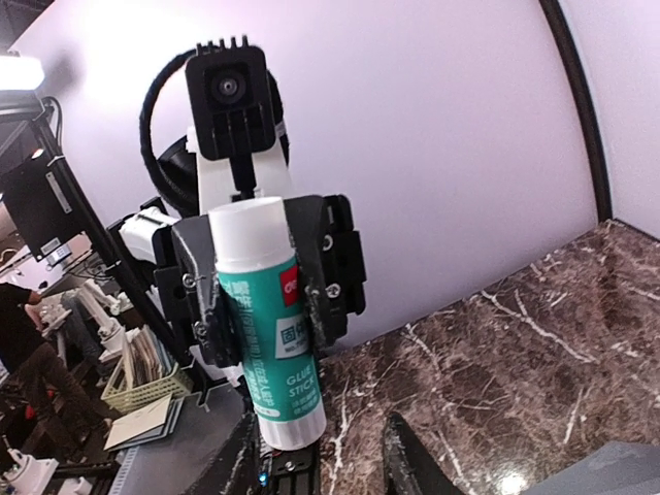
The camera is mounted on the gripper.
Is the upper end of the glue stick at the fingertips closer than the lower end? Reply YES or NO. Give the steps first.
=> Ends: upper 240,201; lower 301,448
Axis, lower to upper (right, down, forward): [-0.16, -0.96, -0.24]
Result: YES
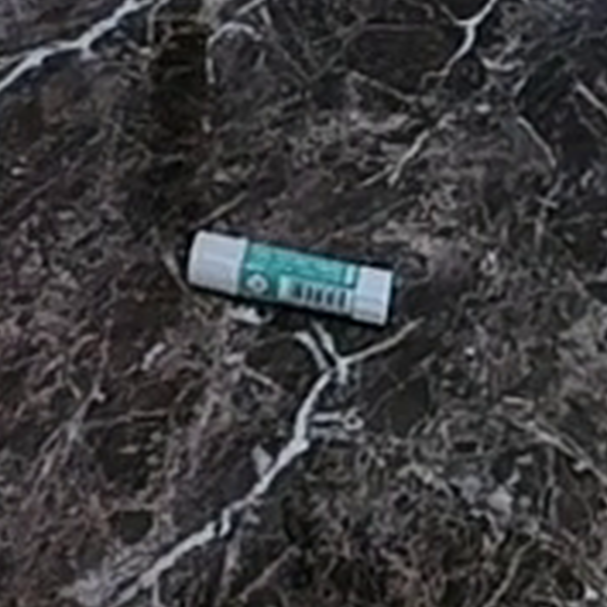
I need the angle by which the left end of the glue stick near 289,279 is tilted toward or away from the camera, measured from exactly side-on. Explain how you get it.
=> Ends: left 188,258; right 390,299
Axis, right to left (right, down, forward): [-0.98, -0.18, 0.12]
Result: Away by 8 degrees.
